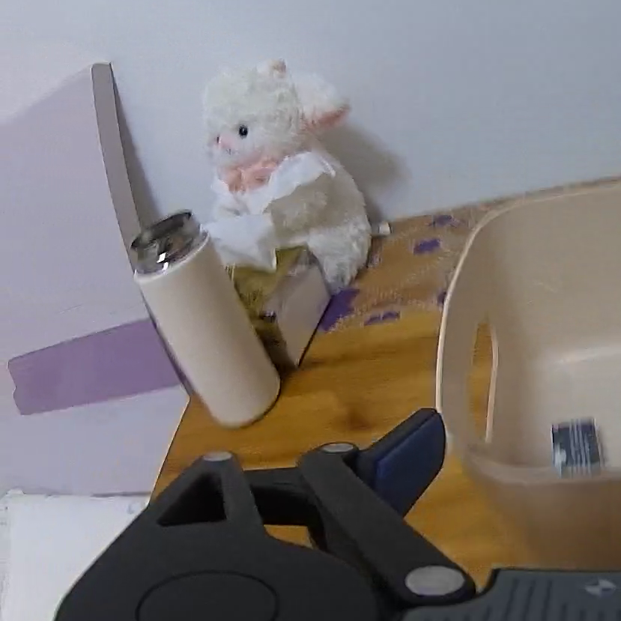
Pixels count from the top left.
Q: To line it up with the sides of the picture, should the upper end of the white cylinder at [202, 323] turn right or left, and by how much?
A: turn it 27 degrees right
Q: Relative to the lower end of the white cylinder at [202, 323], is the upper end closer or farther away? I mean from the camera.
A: closer
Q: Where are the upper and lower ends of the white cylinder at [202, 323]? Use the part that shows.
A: [156, 223] and [257, 418]
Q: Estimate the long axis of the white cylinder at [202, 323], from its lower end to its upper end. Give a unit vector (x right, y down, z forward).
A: [-0.36, -0.80, -0.48]
